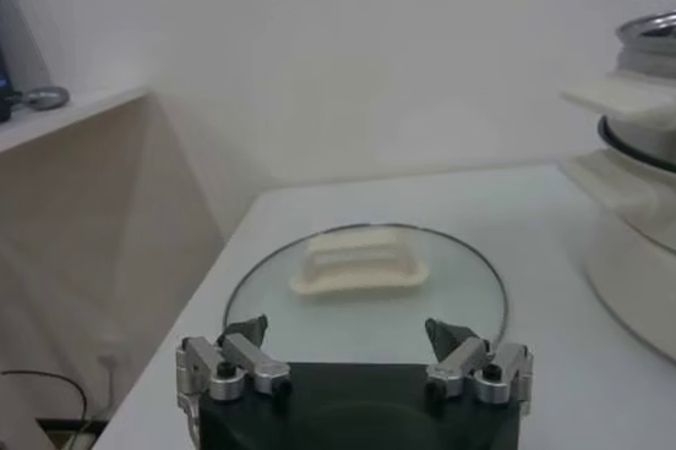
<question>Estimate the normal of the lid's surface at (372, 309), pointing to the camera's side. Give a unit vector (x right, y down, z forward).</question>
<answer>(-0.13, -0.87, -0.47)</answer>
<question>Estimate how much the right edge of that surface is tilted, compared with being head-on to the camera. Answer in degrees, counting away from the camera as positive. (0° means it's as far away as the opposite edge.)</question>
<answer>-7</answer>
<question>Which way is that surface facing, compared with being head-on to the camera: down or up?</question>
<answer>up</answer>
